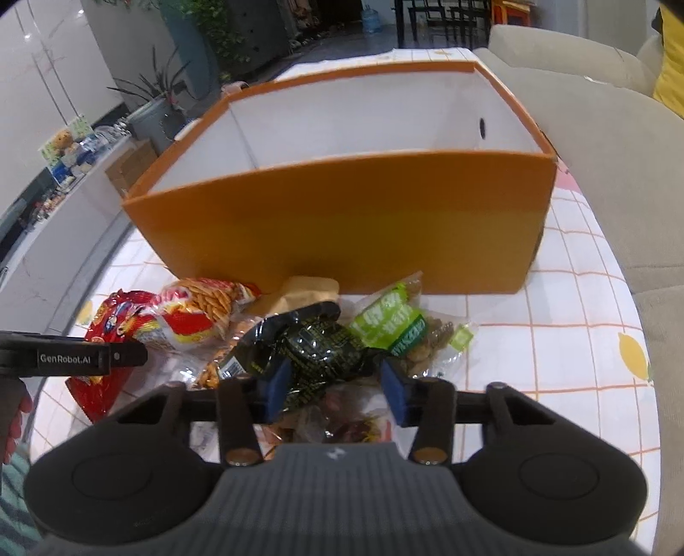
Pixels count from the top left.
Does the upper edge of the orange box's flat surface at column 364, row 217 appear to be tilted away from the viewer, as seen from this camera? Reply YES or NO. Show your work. Normal (right, down, forward): [-0.14, 0.78, -0.62]
Result: NO
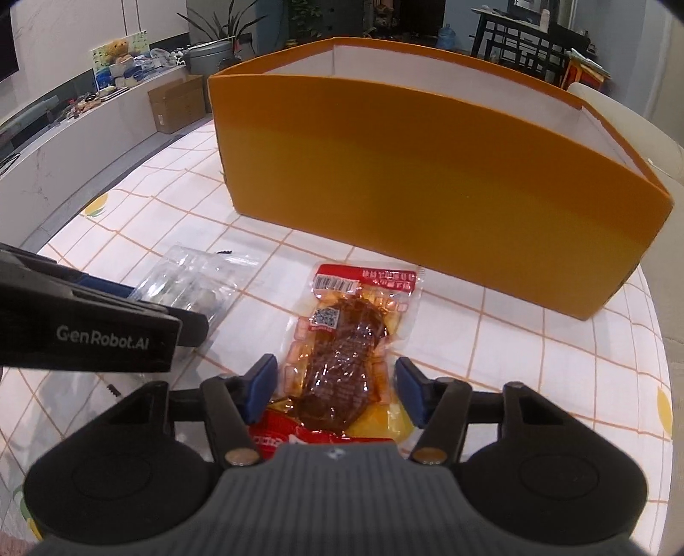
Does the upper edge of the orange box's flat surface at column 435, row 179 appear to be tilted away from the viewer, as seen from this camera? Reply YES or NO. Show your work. Normal (right, down, forward): [-0.36, 0.70, -0.62]
Result: NO
